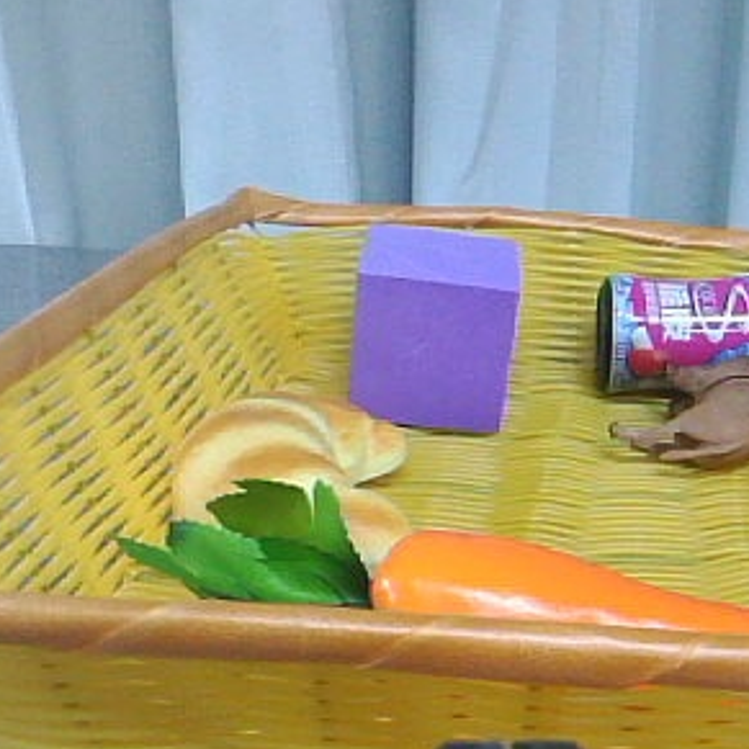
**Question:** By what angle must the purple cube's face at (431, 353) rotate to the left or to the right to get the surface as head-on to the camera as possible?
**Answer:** turn it 4° right

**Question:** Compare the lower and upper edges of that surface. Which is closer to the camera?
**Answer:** upper

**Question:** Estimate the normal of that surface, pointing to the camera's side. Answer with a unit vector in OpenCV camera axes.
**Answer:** [-0.10, 0.38, -0.92]

